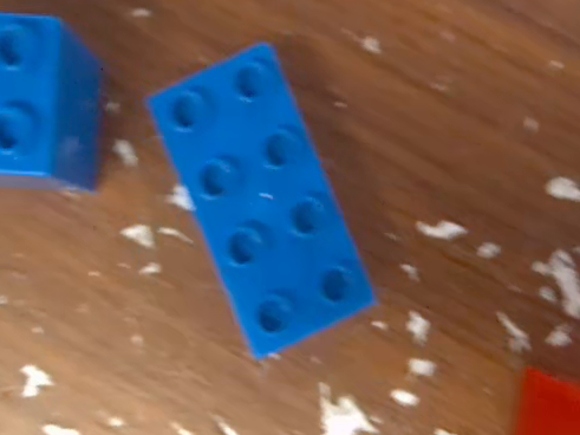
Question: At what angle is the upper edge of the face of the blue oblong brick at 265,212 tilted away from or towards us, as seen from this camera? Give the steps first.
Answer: Normal (right, down, forward): (0.03, -0.07, -1.00)
Result: 4° away

